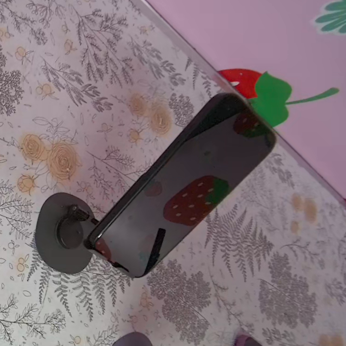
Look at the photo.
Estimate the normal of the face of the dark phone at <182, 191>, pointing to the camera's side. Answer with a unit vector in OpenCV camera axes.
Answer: [0.59, 0.31, -0.75]
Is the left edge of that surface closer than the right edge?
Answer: Yep.
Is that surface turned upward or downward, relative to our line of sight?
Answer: Down.
